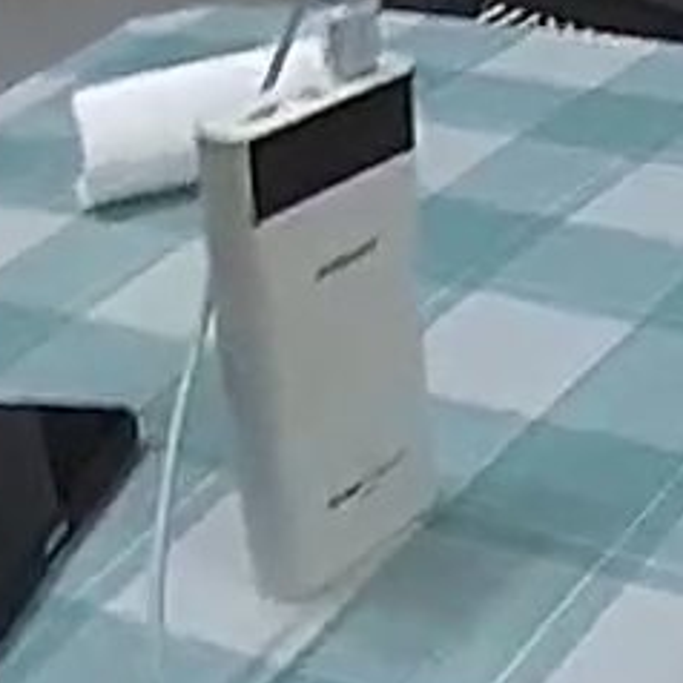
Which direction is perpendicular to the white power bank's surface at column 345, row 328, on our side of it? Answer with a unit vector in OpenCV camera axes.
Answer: x=0.68, y=0.25, z=-0.69
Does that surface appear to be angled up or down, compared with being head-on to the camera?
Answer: down
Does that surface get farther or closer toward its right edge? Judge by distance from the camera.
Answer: farther
